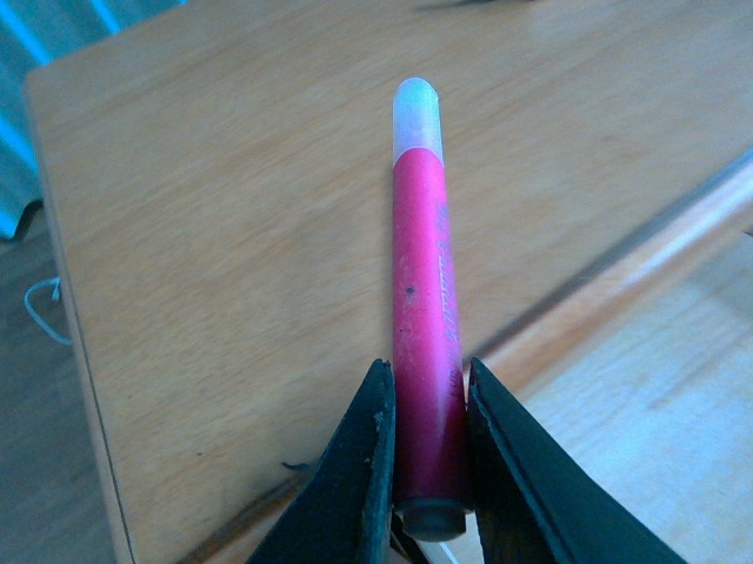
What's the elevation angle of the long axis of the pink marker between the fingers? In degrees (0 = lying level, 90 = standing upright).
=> 1°
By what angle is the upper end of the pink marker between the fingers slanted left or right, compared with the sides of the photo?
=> left by 3°
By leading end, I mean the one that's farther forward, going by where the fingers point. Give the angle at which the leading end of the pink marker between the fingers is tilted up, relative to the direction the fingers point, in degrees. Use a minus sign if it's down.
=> 22
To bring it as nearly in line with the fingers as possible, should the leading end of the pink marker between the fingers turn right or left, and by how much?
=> turn it left by 1°
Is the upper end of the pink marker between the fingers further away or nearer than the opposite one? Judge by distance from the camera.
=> further away
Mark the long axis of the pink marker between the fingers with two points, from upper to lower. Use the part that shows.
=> 413,78 and 437,541
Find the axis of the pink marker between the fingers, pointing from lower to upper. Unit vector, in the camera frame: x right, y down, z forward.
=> (0.02, -0.78, 0.62)
